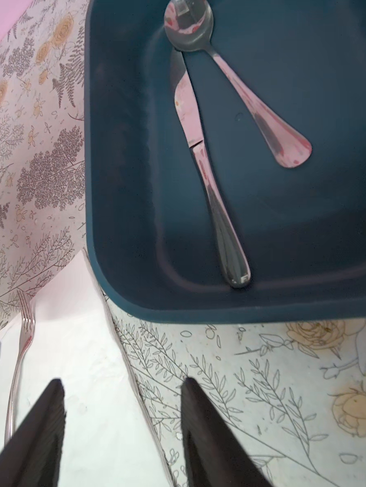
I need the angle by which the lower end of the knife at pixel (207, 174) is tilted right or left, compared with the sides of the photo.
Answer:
17° right
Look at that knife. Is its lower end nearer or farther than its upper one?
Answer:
nearer
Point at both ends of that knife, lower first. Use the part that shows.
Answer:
(240, 288) and (170, 50)
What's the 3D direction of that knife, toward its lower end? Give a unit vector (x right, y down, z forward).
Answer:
(0.23, 0.93, -0.30)
